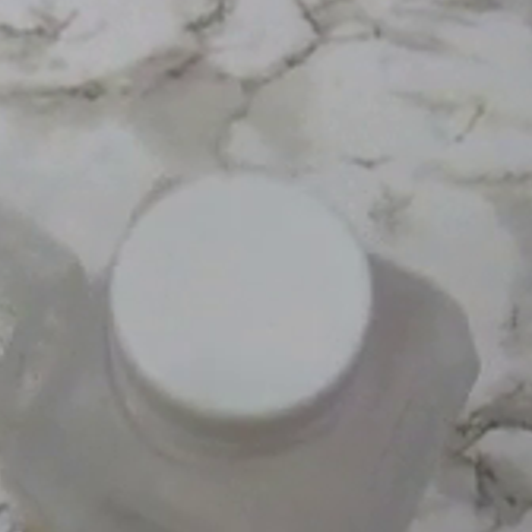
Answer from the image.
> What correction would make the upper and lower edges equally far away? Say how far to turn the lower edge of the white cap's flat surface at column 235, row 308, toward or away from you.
Turn it away from me by 21 degrees.
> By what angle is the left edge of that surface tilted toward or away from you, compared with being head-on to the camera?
Toward me by 2 degrees.
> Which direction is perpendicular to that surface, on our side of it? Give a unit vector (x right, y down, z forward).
[0.06, -0.39, -0.92]
